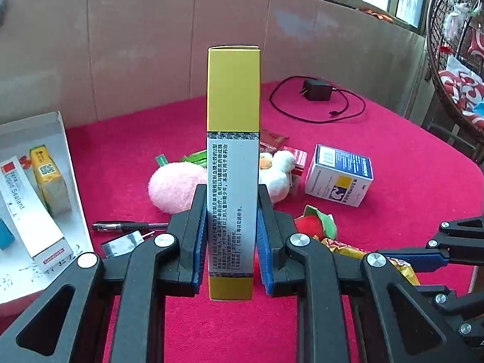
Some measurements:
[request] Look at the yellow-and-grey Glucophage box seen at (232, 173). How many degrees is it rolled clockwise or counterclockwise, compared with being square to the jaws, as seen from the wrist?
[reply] clockwise by 1 deg
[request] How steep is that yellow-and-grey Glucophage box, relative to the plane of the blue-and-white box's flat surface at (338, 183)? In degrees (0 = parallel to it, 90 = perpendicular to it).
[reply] 25 deg
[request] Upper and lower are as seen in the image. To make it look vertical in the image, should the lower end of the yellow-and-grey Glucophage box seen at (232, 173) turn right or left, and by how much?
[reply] turn it right by 1 deg
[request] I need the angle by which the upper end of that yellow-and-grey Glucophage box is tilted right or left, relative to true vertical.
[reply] left by 7 deg
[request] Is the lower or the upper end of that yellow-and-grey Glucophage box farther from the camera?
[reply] the lower end
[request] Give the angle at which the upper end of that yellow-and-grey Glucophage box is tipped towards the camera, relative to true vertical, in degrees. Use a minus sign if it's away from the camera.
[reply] -30
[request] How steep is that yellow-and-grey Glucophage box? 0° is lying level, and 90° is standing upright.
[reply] 60 deg
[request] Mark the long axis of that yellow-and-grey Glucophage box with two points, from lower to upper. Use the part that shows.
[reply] (229, 300) and (234, 45)
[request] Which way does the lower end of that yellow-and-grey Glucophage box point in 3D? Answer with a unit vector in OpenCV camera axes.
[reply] [-0.02, 0.97, 0.24]
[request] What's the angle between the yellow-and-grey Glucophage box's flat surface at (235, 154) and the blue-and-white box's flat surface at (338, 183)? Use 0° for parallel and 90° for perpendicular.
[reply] 31 deg
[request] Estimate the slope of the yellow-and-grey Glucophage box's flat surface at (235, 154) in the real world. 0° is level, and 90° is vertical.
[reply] 61 deg
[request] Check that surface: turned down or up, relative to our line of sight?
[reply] down
